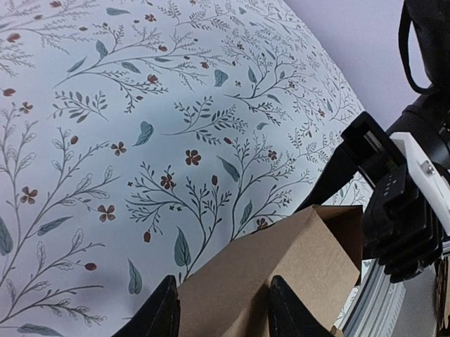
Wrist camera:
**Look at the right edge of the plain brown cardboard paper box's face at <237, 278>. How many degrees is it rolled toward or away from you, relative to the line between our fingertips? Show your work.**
Normal (right, down, forward): (-0.61, -0.79, 0.03)
Line between the fingertips: (1.00, 0.00, 0.01)
Result: 38 deg toward.

